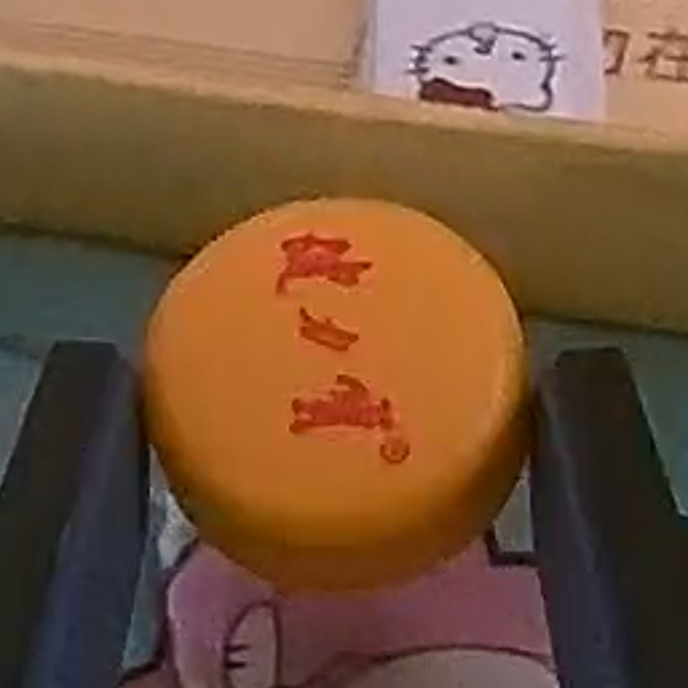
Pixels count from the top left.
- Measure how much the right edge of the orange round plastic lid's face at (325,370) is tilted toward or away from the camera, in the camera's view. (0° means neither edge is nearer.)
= 4 deg toward the camera
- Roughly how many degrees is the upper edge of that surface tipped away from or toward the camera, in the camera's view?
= 24 deg away from the camera
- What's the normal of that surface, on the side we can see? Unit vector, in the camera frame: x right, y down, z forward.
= x=-0.05, y=-0.43, z=-0.90
